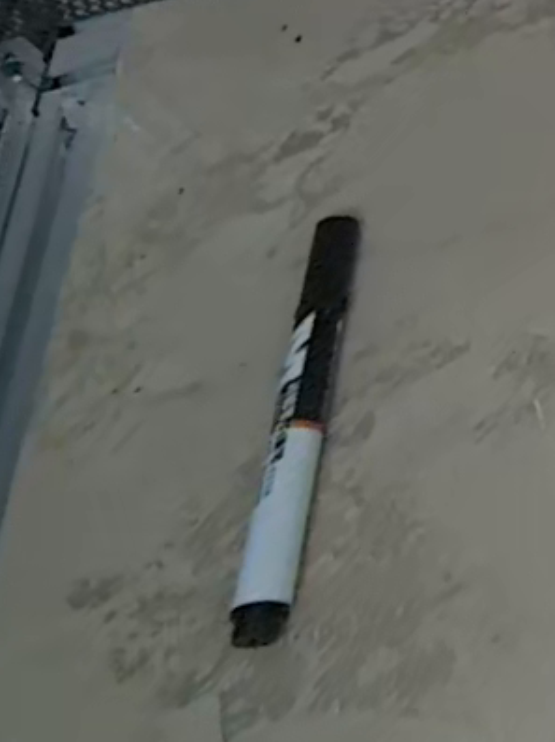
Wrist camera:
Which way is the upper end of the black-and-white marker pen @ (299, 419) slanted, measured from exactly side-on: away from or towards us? Away from us.
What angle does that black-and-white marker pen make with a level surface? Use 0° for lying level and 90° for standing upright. 1°.
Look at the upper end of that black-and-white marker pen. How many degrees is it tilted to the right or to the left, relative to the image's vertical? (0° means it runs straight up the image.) To the right by 11°.
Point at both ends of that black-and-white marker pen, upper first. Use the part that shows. (339, 215) and (255, 646)
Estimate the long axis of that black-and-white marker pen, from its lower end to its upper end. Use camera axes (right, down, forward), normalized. x=0.09, y=-0.88, z=0.47
